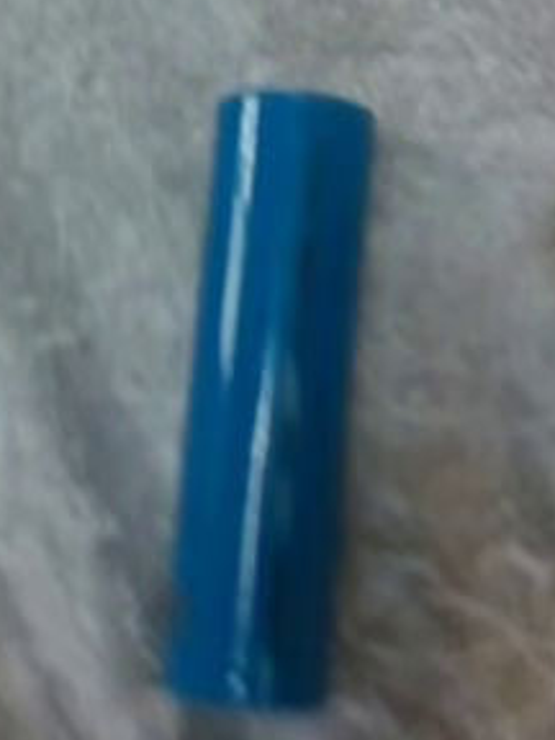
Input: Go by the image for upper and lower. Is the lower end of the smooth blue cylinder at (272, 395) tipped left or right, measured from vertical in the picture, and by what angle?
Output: 6 degrees left
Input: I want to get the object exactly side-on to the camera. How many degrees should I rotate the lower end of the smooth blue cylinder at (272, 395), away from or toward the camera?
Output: turn it 4 degrees away from the camera
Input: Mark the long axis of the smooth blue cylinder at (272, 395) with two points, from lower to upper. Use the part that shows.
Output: (241, 709) and (302, 93)
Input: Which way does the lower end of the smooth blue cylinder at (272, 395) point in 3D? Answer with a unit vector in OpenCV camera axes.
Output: [-0.10, 0.99, -0.08]
